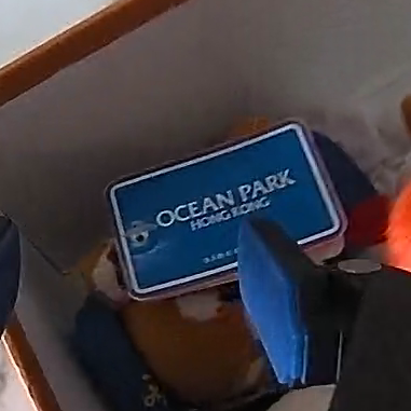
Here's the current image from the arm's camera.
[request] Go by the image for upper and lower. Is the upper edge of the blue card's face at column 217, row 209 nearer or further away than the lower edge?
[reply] further away
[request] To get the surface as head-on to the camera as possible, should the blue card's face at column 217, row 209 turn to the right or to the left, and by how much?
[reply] turn it 8° to the right
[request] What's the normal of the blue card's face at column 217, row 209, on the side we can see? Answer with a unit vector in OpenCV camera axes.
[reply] x=-0.14, y=-0.44, z=-0.89
